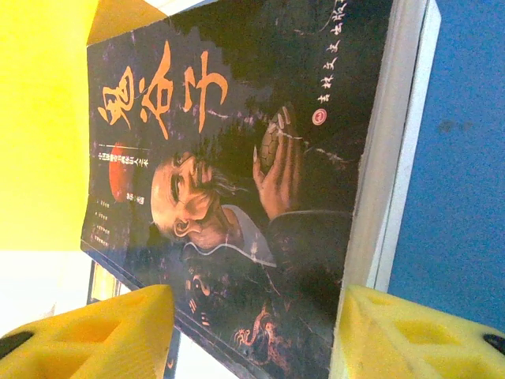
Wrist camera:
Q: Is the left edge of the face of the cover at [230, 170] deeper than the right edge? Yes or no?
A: Yes.
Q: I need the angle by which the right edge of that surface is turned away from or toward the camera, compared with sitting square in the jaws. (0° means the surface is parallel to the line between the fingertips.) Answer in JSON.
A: {"direction": "toward", "degrees": 44}
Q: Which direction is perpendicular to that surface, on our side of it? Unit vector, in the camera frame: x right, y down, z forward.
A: x=-0.69, y=0.01, z=-0.72
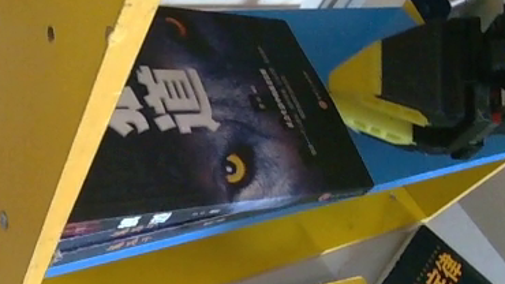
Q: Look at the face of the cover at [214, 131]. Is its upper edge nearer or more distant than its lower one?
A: More distant.
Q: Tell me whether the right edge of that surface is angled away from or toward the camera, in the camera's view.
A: Away.
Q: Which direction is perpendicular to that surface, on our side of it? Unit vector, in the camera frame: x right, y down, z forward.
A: x=0.53, y=-0.53, z=-0.66
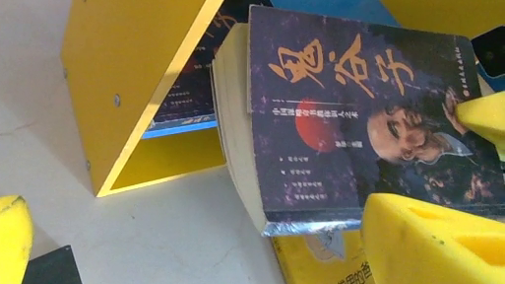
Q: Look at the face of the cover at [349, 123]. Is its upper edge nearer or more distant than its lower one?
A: More distant.
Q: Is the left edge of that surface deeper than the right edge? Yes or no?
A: No.
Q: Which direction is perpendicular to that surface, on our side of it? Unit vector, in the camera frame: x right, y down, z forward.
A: x=0.42, y=-0.16, z=-0.89
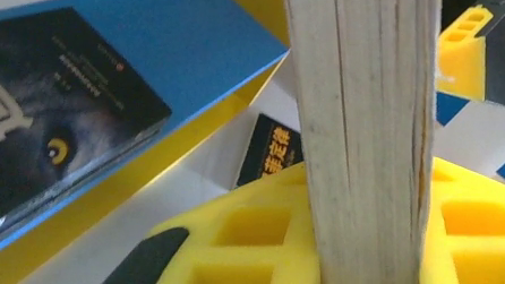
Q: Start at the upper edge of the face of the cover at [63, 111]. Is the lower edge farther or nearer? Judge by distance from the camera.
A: Nearer.
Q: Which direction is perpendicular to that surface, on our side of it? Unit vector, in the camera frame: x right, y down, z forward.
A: x=0.51, y=-0.51, z=-0.69
